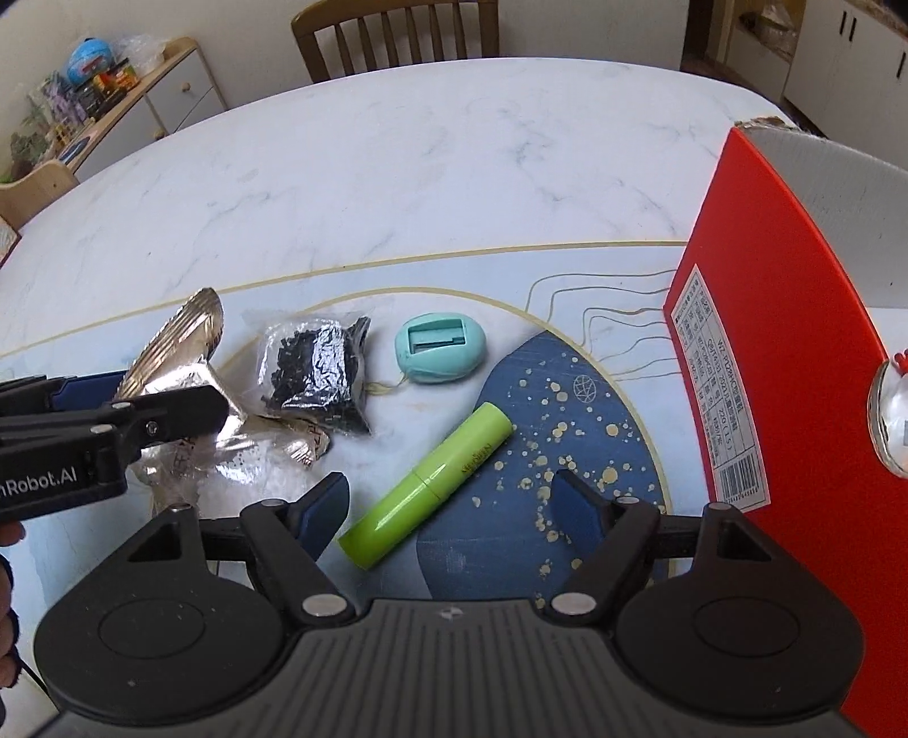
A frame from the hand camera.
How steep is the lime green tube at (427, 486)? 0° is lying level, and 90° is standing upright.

3 degrees

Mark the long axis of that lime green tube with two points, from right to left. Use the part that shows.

(502, 412) and (350, 558)

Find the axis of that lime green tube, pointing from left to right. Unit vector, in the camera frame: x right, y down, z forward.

x=0.71, y=-0.68, z=0.20

